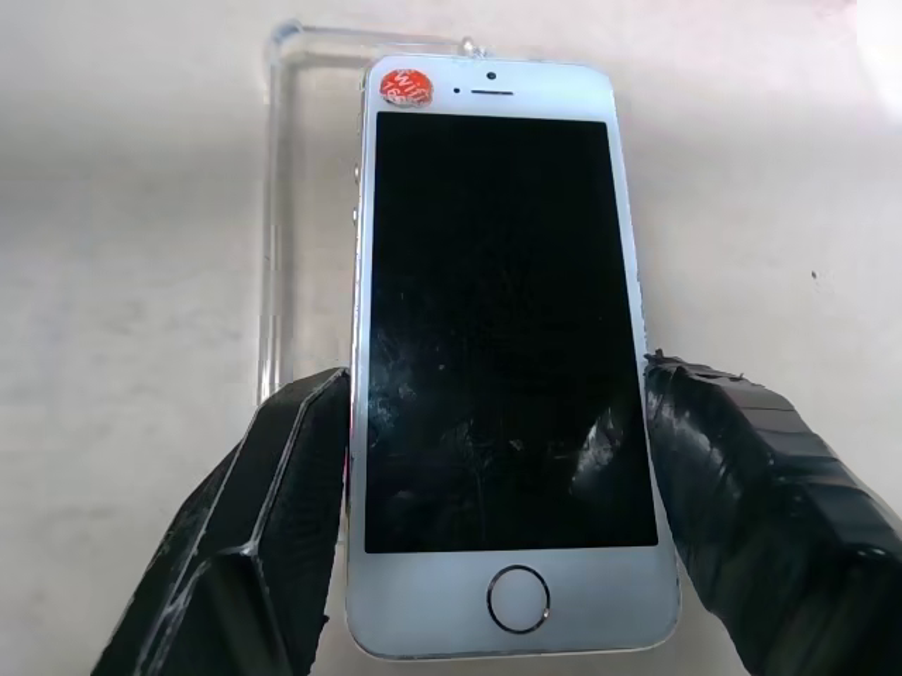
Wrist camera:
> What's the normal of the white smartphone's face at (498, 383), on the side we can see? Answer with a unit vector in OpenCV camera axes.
(0.10, -0.33, -0.94)
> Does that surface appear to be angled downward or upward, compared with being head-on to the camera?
upward
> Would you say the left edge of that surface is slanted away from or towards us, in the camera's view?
towards us
